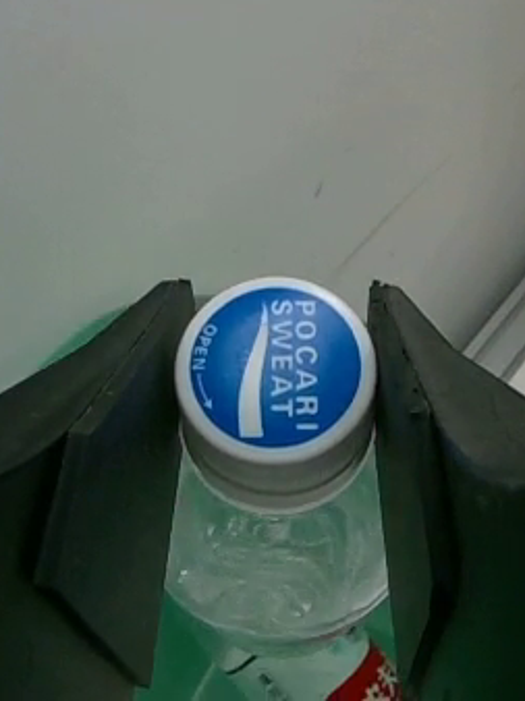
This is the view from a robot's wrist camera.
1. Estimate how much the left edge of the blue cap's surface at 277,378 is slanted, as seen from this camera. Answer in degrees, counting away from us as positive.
0
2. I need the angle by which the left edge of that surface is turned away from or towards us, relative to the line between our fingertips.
2 deg towards
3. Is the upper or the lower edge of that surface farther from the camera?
upper
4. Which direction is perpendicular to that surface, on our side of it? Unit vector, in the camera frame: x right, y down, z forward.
(-0.01, -0.44, -0.90)
